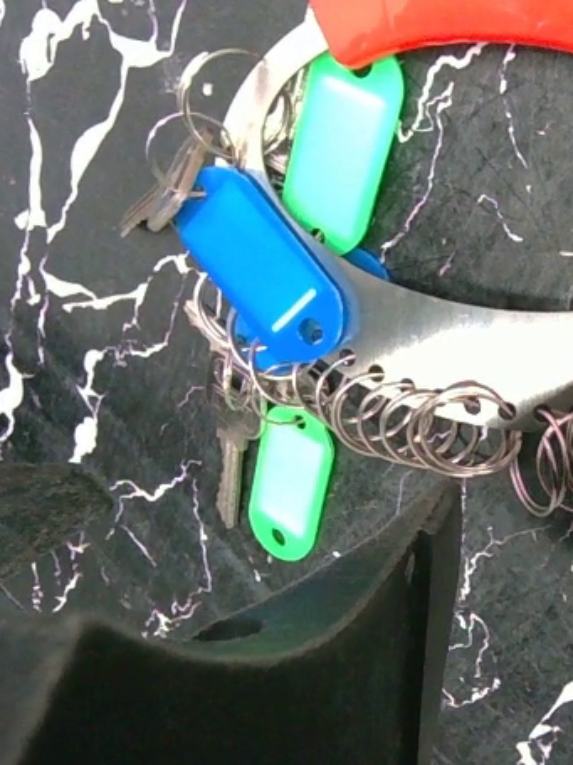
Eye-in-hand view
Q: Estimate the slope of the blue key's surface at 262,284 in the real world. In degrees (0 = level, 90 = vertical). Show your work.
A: Normal (right, down, forward): x=-0.44, y=0.21, z=-0.87
Up: x=-0.66, y=0.23, z=-0.72
Result: 15 deg
